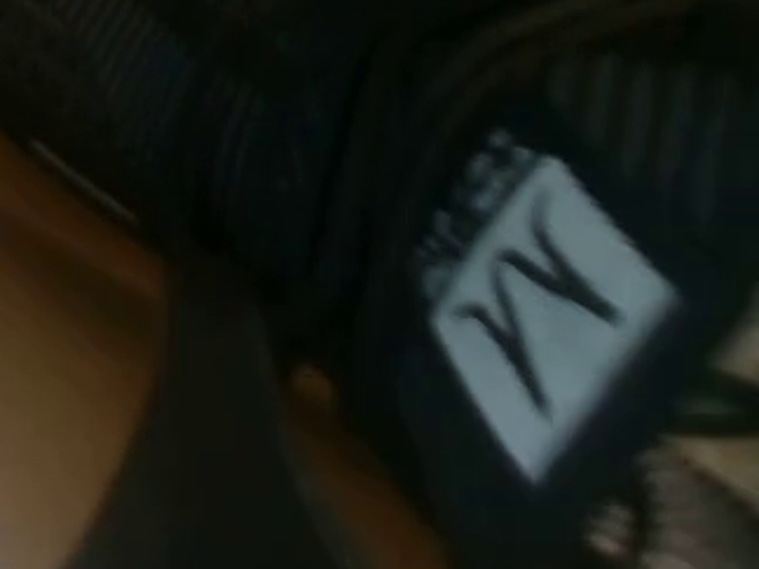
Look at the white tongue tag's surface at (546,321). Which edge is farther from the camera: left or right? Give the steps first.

Normal (right, down, forward): x=-0.73, y=-0.04, z=-0.68
Result: left

